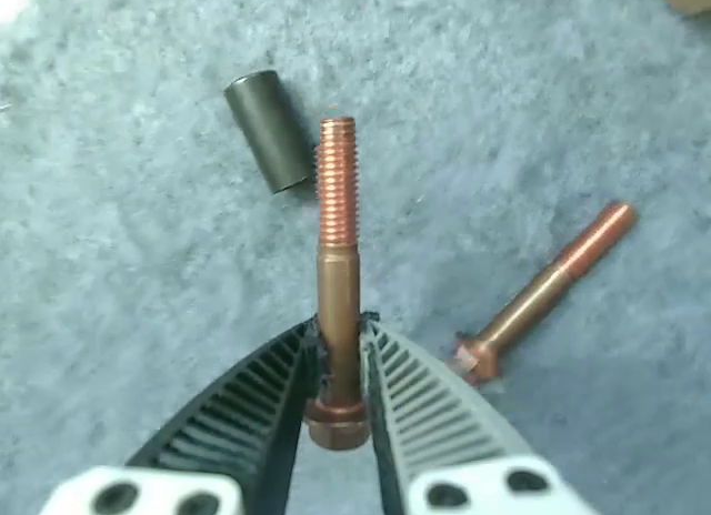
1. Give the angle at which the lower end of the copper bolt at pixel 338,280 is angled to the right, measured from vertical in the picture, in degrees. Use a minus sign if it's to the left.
0
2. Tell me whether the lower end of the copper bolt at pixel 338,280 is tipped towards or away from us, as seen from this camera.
Away from us
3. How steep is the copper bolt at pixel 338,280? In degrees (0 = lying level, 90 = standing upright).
1°
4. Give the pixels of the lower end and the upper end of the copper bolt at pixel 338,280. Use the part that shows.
340,450 and 337,117
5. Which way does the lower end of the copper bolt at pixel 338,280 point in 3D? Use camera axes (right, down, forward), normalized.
x=0.00, y=0.97, z=0.24
